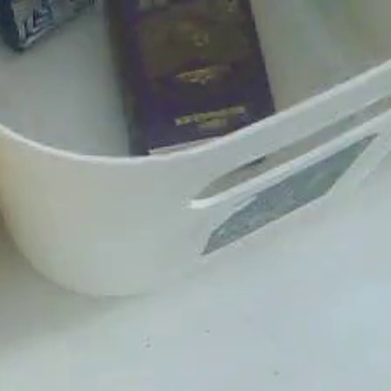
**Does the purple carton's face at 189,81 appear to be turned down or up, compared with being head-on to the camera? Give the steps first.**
Normal (right, down, forward): (0.06, -0.46, -0.88)
Result: Up.

